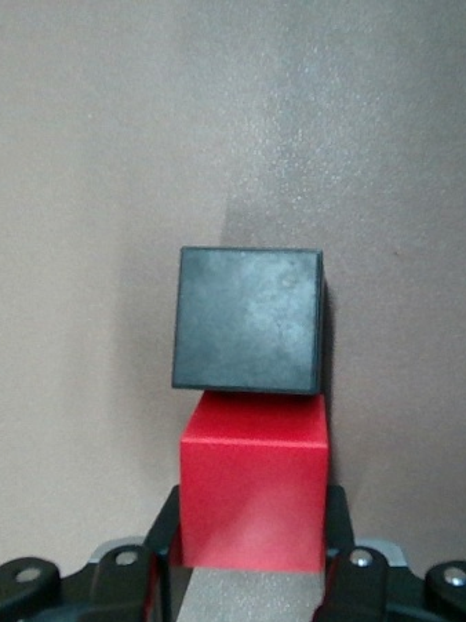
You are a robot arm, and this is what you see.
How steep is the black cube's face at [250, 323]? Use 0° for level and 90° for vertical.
3°
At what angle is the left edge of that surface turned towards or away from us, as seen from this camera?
10° away from us
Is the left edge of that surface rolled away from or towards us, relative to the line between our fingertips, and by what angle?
6° away from us
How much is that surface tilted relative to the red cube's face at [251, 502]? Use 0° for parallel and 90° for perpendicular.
15°
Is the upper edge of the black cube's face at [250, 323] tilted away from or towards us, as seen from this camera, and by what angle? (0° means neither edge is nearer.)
3° away from us
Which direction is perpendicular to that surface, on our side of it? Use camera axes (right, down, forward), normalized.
[-0.21, -0.07, -0.97]
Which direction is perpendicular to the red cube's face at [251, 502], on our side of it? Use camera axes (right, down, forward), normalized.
[-0.12, 0.17, -0.98]
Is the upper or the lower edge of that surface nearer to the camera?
the upper edge
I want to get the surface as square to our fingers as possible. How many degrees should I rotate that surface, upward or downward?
turn it 8° upward
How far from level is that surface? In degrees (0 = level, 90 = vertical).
13°
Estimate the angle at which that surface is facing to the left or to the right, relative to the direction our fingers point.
1° to the left
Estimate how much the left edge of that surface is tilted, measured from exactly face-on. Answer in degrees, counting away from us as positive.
6
